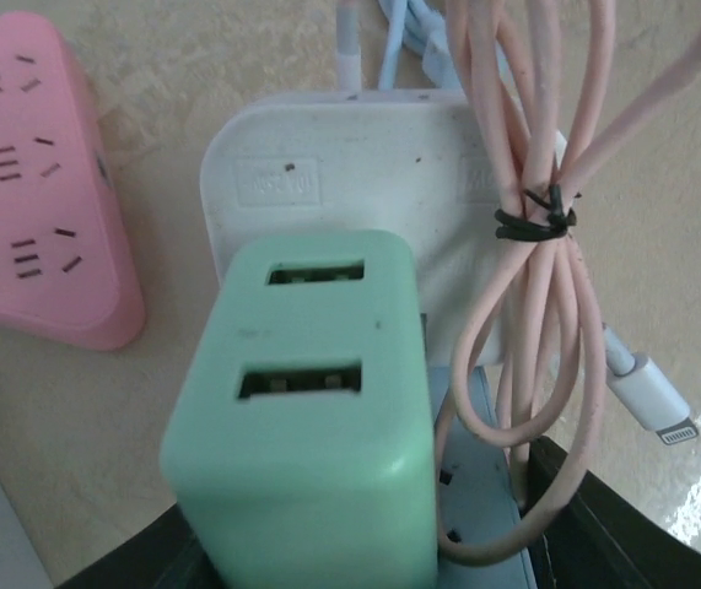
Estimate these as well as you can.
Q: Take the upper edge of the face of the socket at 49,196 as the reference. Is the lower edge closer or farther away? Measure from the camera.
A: closer
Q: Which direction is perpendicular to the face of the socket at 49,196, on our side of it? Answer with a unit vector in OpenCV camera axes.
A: (0.10, -0.31, -0.94)
